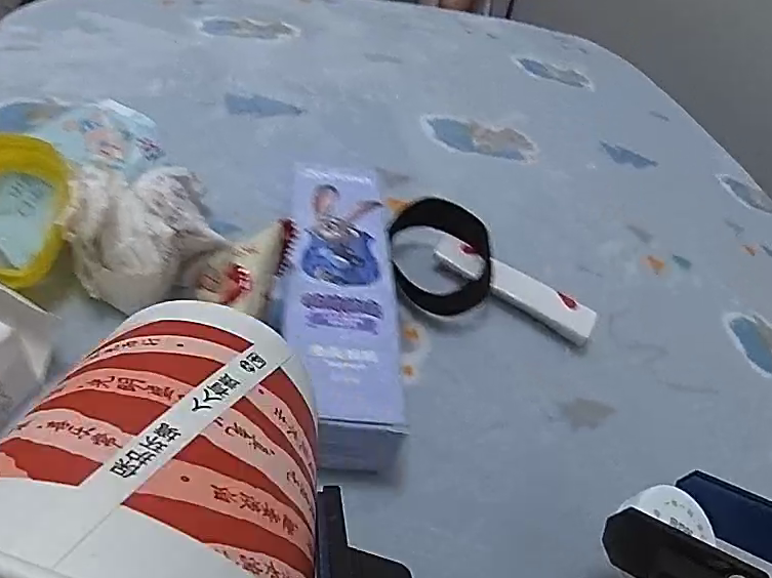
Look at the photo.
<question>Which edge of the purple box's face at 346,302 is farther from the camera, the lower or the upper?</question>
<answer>the upper edge</answer>
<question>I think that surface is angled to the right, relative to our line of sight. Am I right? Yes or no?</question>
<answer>yes</answer>
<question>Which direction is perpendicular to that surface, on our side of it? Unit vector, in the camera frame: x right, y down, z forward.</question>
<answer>[0.25, -0.71, -0.66]</answer>
